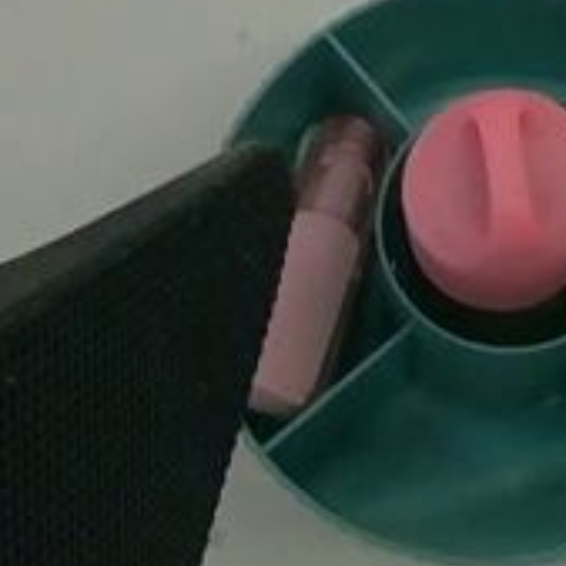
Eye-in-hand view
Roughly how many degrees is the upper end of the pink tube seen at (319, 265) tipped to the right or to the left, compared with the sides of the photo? right by 12°
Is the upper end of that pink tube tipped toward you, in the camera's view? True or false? false
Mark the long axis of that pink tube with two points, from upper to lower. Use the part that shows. (351, 117) and (287, 420)
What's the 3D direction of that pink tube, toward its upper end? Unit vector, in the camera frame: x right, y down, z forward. x=0.17, y=-0.90, z=0.41
